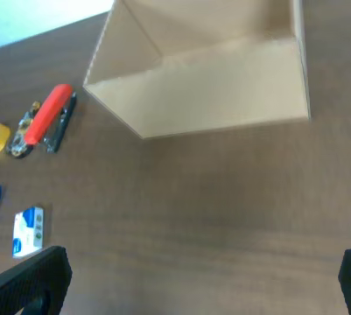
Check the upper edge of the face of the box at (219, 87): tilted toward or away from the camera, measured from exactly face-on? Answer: Toward
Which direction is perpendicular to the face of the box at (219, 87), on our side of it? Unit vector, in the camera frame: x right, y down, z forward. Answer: [-0.14, 0.89, -0.43]
